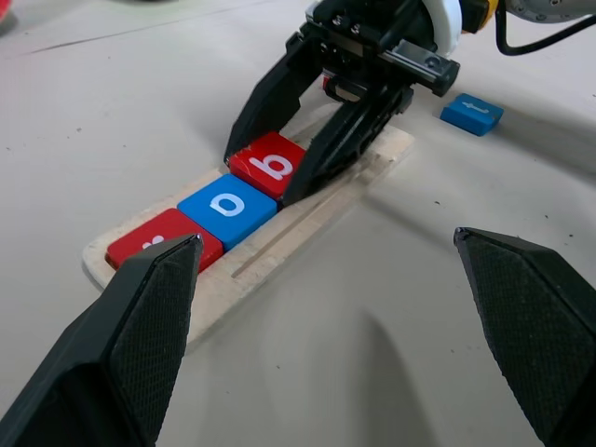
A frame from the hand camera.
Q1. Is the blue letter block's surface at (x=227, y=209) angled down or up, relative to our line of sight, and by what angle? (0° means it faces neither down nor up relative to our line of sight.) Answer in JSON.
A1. {"direction": "up", "degrees": 46}

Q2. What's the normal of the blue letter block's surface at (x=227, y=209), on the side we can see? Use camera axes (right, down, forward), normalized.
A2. x=0.12, y=-0.70, z=-0.71

